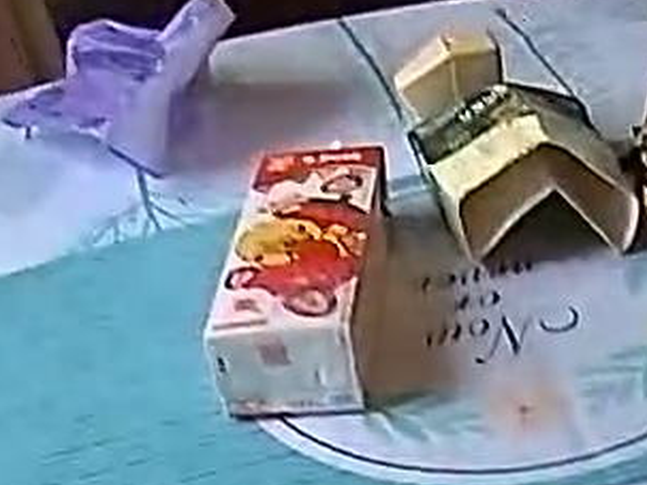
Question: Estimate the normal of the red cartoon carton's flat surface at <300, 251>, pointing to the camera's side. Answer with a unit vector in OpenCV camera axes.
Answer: x=-0.14, y=-0.85, z=-0.50

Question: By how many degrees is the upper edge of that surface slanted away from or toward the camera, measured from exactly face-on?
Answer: Away by 59°

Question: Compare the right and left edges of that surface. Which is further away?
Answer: Left

